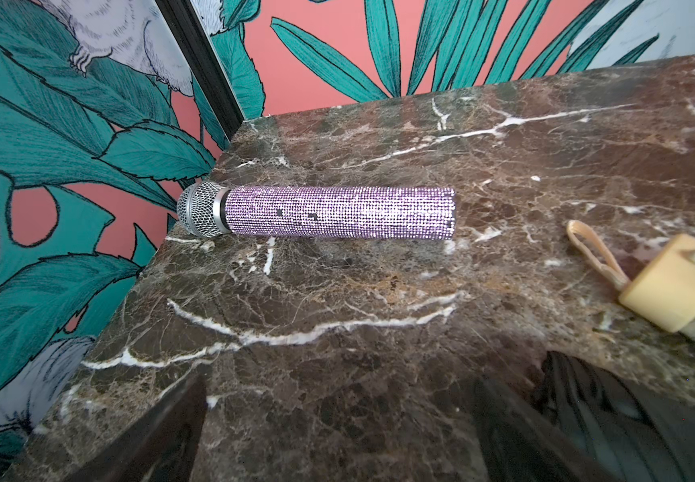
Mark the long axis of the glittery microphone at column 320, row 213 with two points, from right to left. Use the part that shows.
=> column 455, row 214 and column 177, row 212
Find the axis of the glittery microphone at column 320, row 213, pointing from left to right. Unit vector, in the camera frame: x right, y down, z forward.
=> [0.97, 0.03, -0.23]
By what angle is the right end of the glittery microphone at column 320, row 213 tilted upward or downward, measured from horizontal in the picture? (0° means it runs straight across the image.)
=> 0°.
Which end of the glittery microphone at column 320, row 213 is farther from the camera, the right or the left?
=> Left.
